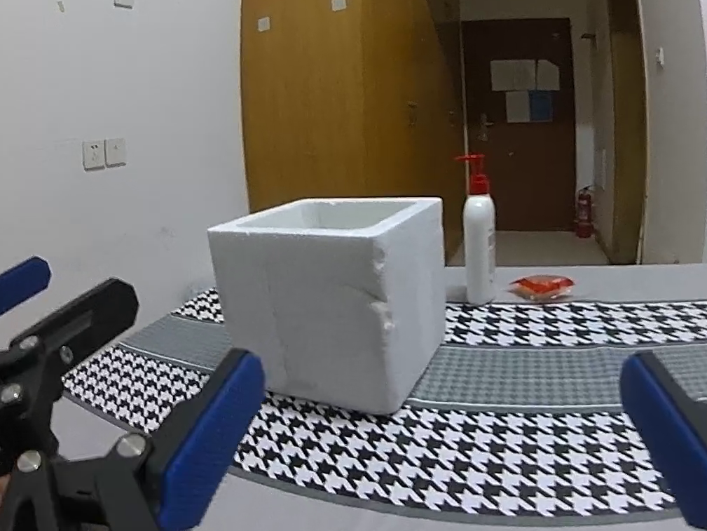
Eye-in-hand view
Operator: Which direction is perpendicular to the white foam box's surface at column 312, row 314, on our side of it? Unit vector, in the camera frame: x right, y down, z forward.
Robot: [-0.44, 0.30, -0.85]
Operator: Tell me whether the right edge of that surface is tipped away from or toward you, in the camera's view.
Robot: Toward me.
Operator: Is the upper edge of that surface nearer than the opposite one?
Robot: Yes.
